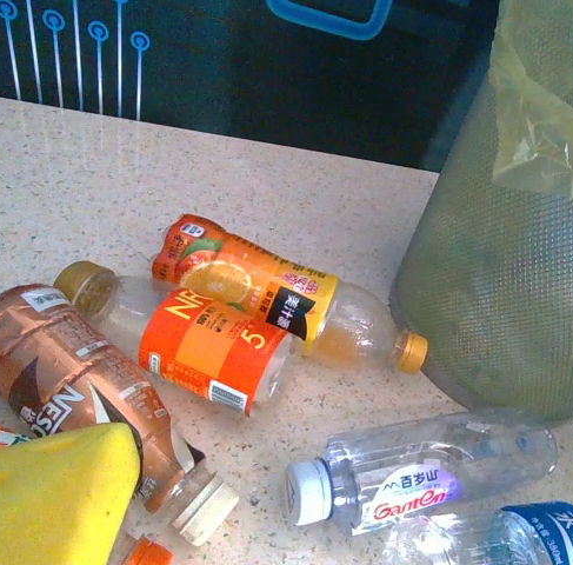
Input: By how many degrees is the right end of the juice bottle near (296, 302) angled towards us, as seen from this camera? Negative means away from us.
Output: -2
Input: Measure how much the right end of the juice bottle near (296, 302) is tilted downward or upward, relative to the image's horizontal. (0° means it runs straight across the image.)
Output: down by 27 degrees
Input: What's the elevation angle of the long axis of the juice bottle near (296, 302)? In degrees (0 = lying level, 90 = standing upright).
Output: 6 degrees
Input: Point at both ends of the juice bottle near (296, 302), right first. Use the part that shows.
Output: (421, 365) and (164, 236)
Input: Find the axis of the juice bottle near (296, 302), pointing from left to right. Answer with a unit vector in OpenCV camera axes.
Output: [0.89, 0.46, -0.01]
